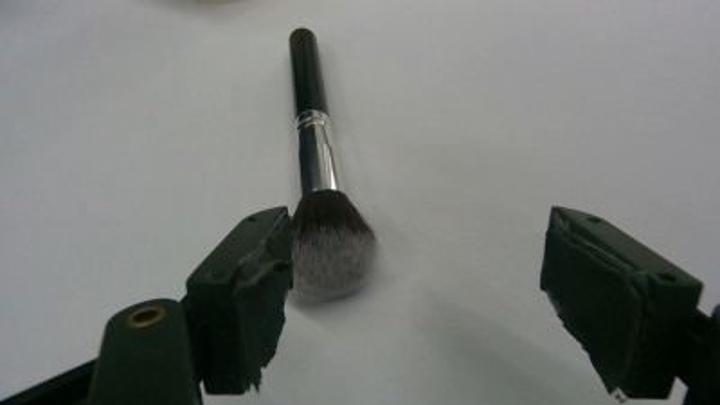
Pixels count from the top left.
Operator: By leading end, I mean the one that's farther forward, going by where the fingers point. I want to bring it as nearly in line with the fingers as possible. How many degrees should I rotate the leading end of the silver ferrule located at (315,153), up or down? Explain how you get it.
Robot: Ends: upper (311,111); lower (320,193)
Axis, lower to upper (right, down, forward): (-0.14, -0.75, 0.64)
Fingers: (0.05, -0.28, 0.96)
Result: turn it down by 34 deg
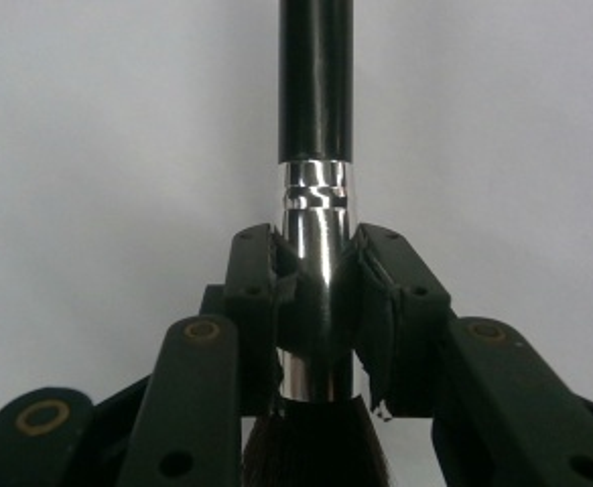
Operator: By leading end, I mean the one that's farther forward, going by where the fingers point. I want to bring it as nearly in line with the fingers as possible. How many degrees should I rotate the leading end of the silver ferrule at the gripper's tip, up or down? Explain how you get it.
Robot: Ends: upper (317,160); lower (320,401)
Axis, lower to upper (right, down, forward): (-0.01, -1.00, 0.04)
Fingers: (-0.05, -0.31, 0.95)
Result: turn it down by 70 deg
